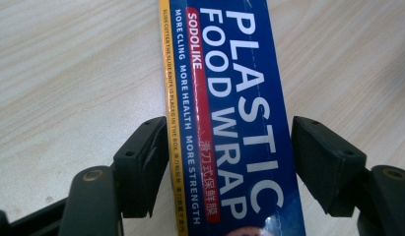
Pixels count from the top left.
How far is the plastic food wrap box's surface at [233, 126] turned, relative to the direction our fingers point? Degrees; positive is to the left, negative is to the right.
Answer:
-13
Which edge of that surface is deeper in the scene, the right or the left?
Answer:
The right edge.
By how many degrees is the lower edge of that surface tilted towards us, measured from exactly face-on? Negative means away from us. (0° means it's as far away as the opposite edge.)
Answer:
10
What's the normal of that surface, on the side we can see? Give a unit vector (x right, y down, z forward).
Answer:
(0.17, -0.20, -0.96)
